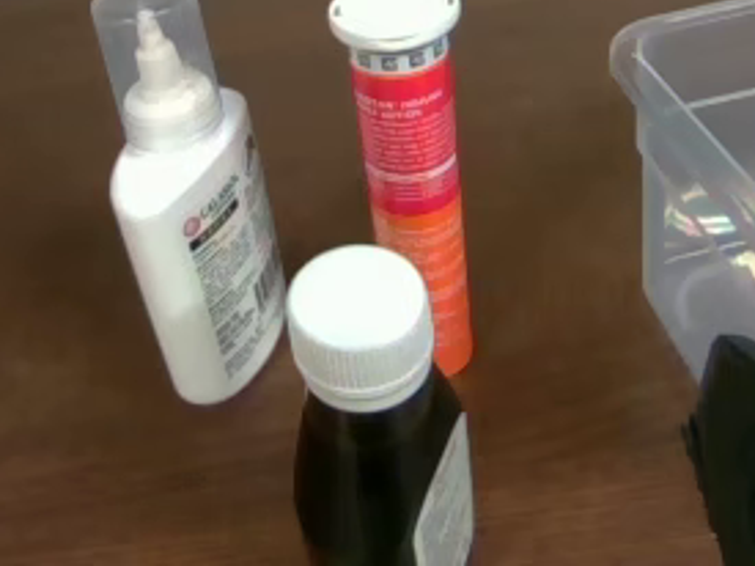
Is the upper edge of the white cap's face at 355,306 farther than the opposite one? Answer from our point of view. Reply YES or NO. YES
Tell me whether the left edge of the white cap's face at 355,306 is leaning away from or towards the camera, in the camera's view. Away
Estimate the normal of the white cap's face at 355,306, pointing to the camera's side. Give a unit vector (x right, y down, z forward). [-0.10, -0.66, -0.75]
